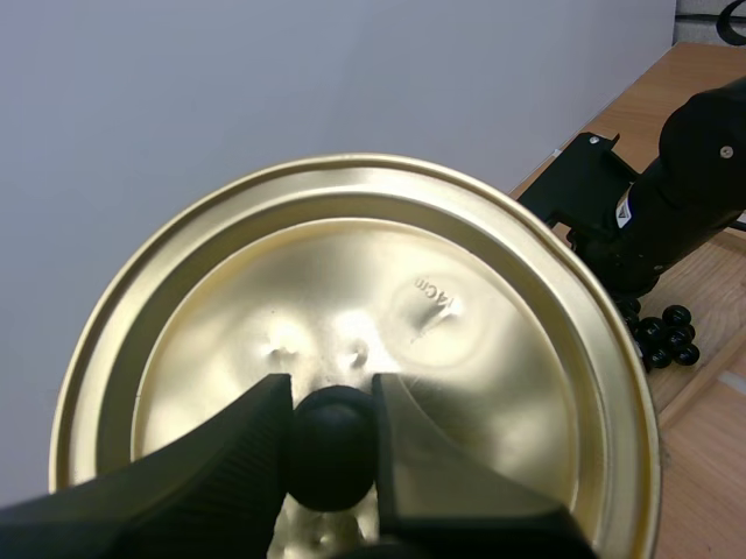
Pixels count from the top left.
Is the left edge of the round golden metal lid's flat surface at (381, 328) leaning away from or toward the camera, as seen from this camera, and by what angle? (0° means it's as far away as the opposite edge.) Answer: 5 degrees away from the camera
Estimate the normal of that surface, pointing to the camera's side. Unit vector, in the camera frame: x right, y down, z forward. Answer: (-0.11, -0.15, -0.98)
